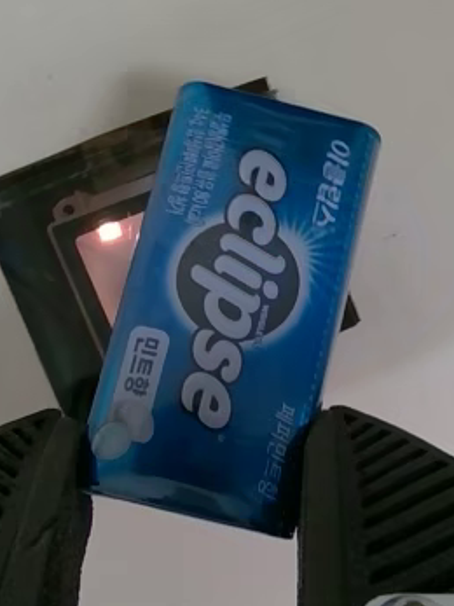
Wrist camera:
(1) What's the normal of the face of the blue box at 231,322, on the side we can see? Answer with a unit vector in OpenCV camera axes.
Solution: x=0.02, y=-0.14, z=-0.99
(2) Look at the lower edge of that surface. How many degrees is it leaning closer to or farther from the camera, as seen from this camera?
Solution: 6 degrees closer to the camera
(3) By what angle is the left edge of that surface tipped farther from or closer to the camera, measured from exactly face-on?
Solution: 1 degree closer to the camera
